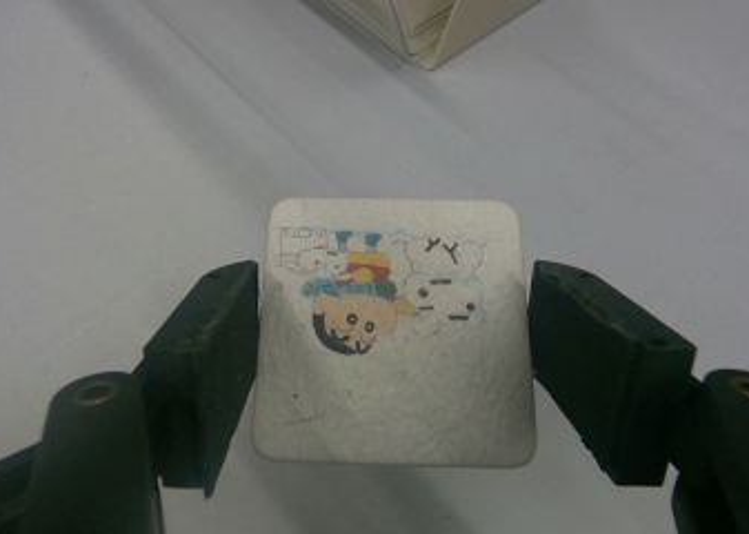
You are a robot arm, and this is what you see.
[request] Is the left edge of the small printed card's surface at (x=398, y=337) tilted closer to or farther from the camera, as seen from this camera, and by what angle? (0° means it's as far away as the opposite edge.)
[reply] Closer by 5°.
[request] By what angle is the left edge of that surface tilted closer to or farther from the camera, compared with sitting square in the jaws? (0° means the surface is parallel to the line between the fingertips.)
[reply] 0°.
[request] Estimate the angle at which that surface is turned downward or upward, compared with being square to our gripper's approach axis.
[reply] Up by 33°.
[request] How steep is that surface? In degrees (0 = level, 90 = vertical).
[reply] 12°.
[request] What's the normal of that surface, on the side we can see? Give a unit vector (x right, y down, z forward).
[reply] x=0.04, y=-0.27, z=-0.96
